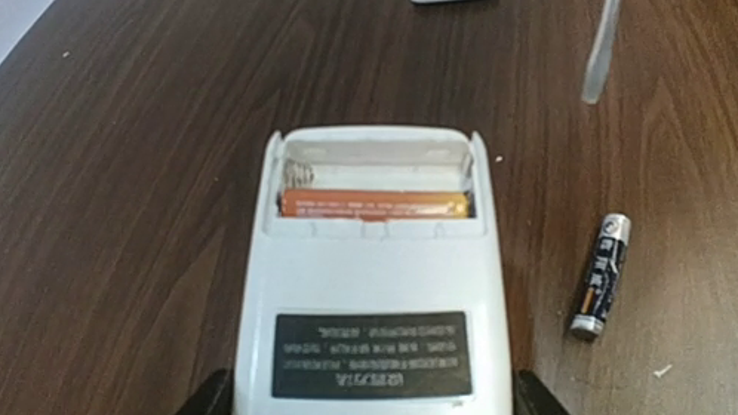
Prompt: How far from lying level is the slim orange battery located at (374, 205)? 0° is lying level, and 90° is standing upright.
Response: 17°

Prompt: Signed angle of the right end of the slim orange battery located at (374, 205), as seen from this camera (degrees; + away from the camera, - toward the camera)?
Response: 0

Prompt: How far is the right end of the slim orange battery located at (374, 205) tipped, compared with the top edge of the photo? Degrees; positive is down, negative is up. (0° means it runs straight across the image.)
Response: 1

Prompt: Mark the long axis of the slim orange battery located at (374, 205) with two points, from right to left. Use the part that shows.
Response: (469, 205) and (280, 203)

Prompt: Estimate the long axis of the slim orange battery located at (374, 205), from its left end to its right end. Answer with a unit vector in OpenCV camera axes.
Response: x=1.00, y=0.01, z=-0.01

